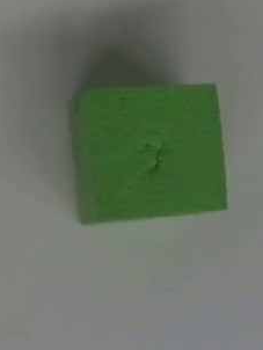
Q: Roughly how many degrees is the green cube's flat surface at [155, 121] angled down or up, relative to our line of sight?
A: up by 10 deg
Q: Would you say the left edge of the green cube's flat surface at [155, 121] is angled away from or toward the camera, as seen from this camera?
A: toward
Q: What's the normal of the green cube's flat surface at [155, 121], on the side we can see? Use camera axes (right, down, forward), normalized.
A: x=0.19, y=-0.12, z=-0.97
